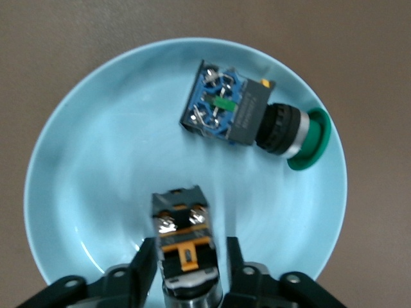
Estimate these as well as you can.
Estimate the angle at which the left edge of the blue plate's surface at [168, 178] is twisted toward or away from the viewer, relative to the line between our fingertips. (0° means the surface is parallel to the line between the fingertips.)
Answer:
toward by 11 degrees
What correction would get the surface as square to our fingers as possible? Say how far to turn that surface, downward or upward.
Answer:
turn it up by 5 degrees
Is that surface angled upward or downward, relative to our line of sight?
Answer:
down
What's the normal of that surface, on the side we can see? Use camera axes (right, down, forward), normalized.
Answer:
x=0.18, y=0.15, z=-0.97
